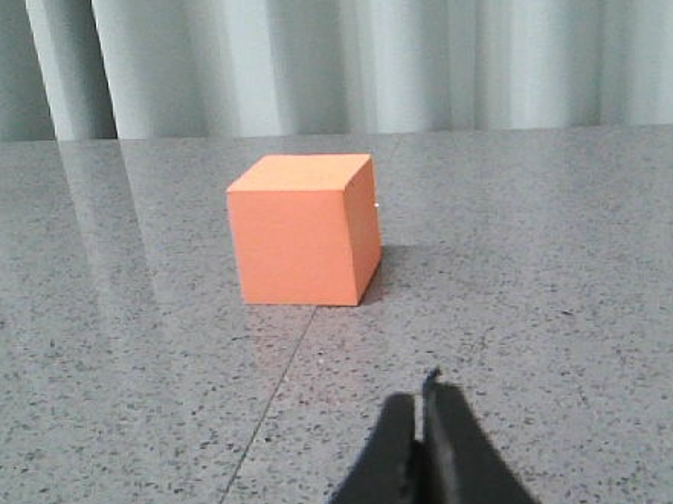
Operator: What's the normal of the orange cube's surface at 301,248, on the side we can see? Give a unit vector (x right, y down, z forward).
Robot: x=-0.23, y=0.40, z=-0.89
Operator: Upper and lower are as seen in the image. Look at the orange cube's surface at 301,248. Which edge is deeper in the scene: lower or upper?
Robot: Lower
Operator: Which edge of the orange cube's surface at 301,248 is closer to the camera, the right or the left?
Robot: Right
